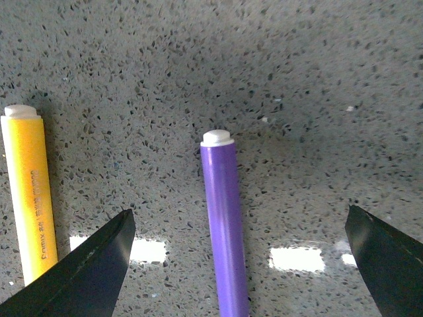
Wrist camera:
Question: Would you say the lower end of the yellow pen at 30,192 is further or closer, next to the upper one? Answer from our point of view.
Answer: further

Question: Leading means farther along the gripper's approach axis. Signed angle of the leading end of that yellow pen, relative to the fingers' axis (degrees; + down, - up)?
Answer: -71

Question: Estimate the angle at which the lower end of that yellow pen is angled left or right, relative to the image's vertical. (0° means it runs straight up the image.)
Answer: 6° right

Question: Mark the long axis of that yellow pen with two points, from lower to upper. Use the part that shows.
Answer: 40,280 and 21,105

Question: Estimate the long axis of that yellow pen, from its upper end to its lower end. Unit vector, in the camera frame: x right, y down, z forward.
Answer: (-0.02, 0.98, 0.17)

